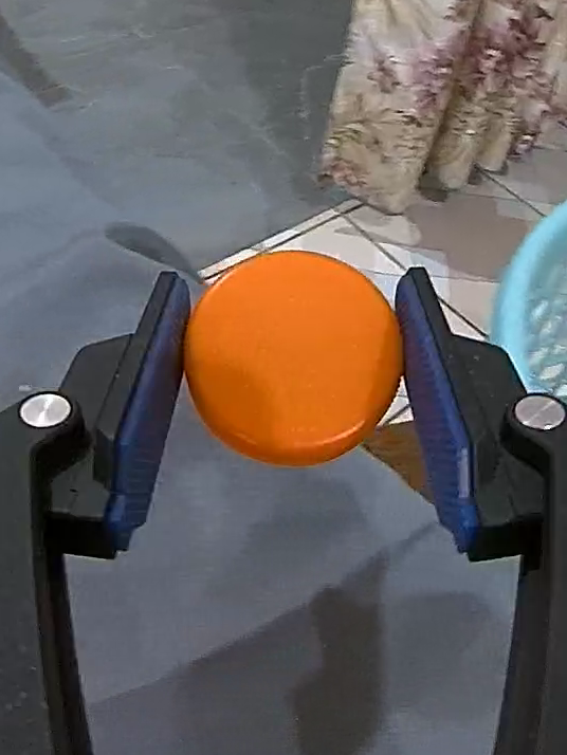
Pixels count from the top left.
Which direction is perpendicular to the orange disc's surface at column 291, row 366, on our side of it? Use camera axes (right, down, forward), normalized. [0.01, -0.16, -0.99]
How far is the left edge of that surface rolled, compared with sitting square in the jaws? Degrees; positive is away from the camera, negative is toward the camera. 0
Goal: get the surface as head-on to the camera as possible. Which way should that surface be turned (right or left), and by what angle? turn it left by 1°
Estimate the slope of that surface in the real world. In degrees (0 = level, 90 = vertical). 23°
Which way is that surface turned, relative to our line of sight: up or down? up
